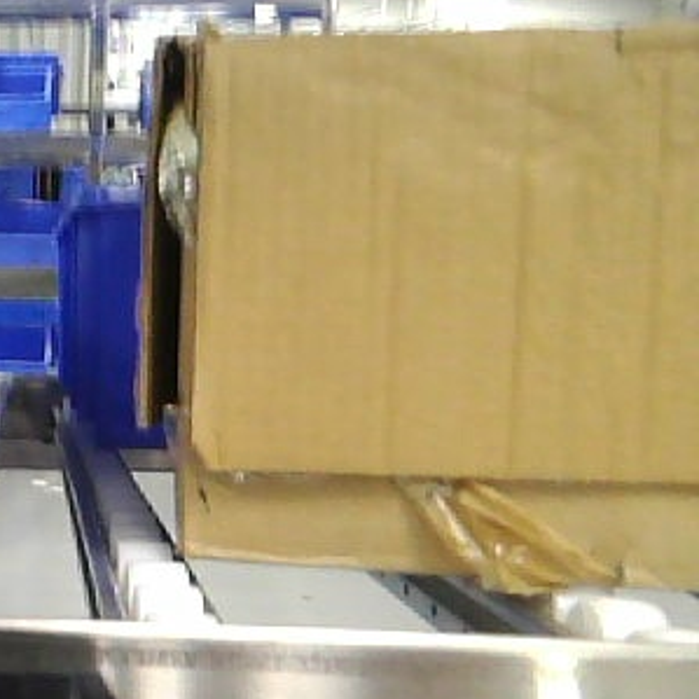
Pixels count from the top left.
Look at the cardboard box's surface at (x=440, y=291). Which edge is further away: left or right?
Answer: Right.
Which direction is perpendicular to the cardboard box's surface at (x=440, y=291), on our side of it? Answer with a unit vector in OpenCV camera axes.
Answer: x=0.14, y=0.02, z=-0.99
